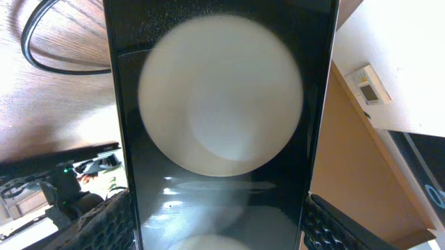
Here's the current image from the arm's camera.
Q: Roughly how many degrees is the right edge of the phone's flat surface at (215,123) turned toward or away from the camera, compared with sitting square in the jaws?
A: Away from the camera by 3 deg.
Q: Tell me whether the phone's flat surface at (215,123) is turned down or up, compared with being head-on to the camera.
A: Down.
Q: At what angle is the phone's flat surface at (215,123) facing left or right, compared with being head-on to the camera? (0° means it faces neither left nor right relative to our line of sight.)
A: Right by 1 deg.
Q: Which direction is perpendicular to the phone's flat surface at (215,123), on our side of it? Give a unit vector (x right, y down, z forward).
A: x=0.05, y=0.29, z=-0.96
